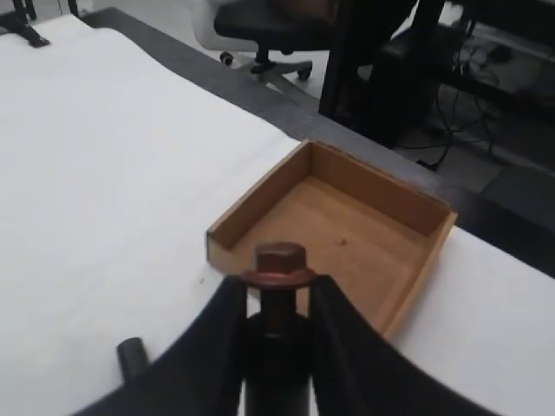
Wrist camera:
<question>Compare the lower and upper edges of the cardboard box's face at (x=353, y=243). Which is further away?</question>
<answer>Upper.</answer>
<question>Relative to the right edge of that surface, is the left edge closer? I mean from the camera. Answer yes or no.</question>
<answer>Yes.</answer>
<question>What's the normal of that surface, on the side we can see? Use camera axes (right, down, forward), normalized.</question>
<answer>[0.10, -0.68, -0.73]</answer>
